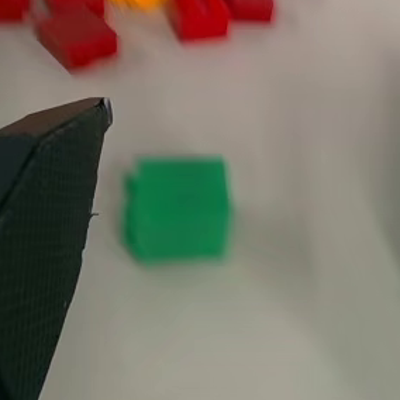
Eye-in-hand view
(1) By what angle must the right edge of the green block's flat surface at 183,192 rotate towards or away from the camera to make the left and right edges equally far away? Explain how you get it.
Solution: Normal (right, down, forward): x=0.06, y=-0.41, z=-0.91
Result: Turn it 2 degrees towards the camera.
